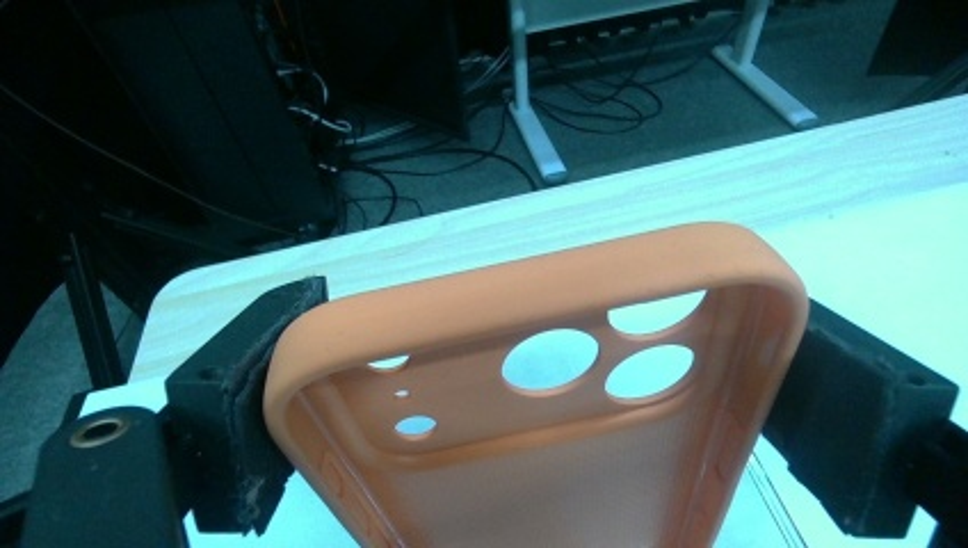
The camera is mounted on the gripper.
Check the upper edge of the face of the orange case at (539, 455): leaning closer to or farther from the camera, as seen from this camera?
Closer

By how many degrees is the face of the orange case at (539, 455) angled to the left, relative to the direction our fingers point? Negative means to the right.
-6

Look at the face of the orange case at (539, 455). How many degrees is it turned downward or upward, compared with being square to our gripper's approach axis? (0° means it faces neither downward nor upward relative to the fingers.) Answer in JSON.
{"direction": "down", "degrees": 17}

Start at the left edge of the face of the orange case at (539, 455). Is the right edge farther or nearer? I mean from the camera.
Farther

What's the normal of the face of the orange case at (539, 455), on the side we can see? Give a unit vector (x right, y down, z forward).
[0.11, 0.57, -0.82]

